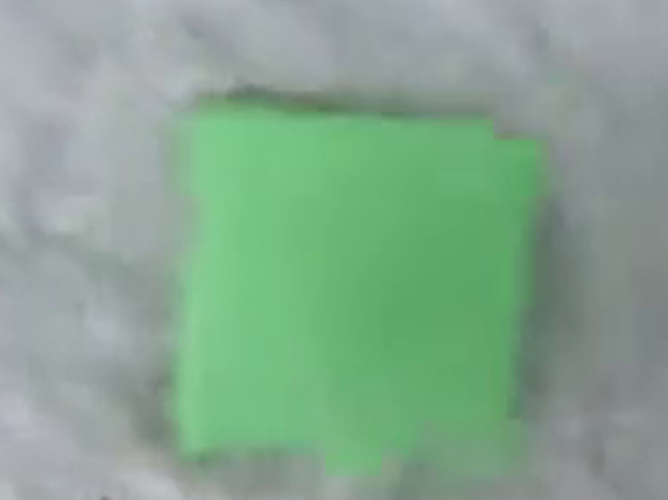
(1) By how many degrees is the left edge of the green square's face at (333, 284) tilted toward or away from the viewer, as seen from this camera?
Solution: toward the viewer by 7 degrees
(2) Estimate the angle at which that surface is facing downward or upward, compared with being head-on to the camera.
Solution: downward by 15 degrees
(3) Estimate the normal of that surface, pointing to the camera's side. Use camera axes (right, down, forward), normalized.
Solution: [0.12, 0.24, -0.96]
